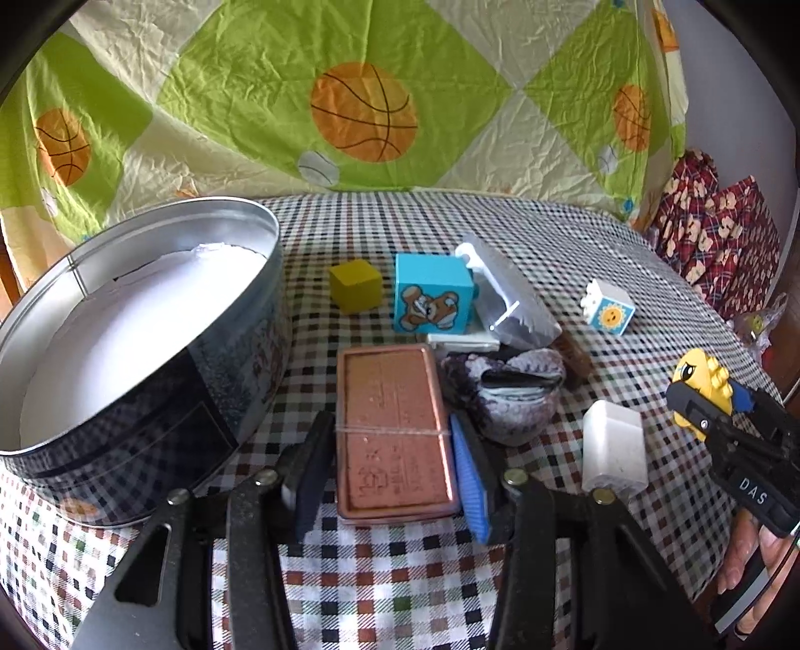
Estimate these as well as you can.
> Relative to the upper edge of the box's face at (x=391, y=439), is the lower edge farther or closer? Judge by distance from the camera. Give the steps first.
Normal (right, down, forward): [0.05, -0.71, -0.71]
Result: closer
